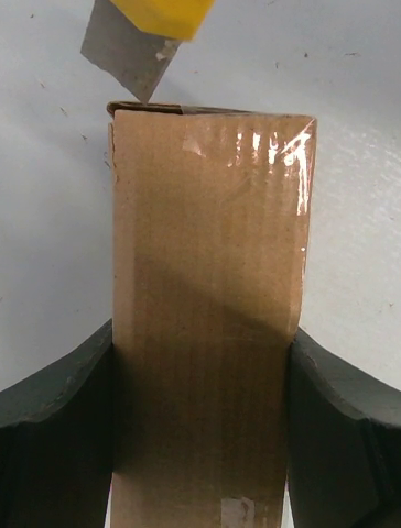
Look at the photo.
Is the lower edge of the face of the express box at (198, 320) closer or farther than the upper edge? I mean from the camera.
Farther
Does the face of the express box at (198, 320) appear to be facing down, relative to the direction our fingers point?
No
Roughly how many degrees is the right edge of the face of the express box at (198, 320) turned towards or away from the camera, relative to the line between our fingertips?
1 degree towards the camera
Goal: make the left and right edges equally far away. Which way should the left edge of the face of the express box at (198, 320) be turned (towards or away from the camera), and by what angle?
Turn it 3 degrees towards the camera
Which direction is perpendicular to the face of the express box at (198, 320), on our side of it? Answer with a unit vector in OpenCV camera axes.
(-0.04, 0.12, -0.99)
